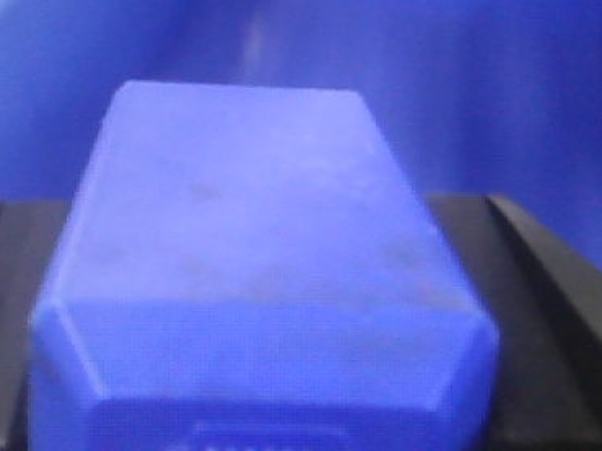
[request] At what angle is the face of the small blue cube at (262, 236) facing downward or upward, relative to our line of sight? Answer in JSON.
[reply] {"direction": "up", "degrees": 60}
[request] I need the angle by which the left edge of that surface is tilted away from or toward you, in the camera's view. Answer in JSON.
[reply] {"direction": "toward", "degrees": 6}
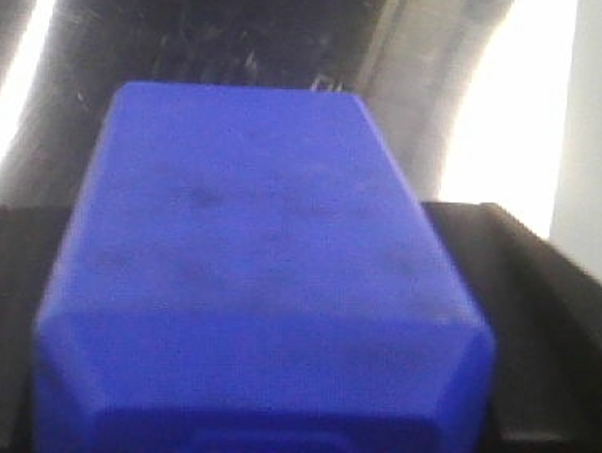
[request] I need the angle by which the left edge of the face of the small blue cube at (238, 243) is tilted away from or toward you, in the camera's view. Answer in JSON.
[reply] {"direction": "toward", "degrees": 4}
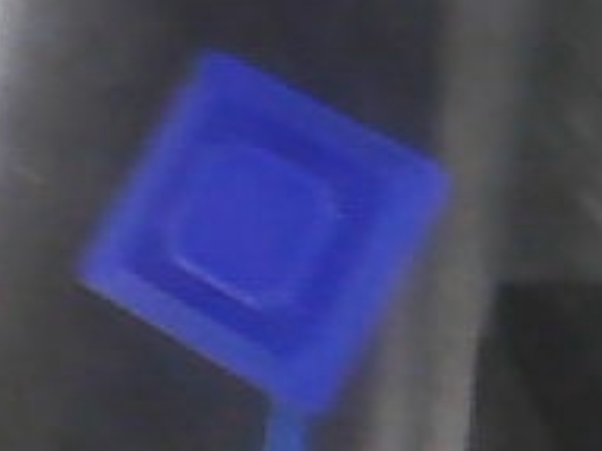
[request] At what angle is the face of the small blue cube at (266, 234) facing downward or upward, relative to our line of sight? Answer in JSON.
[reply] {"direction": "up", "degrees": 18}
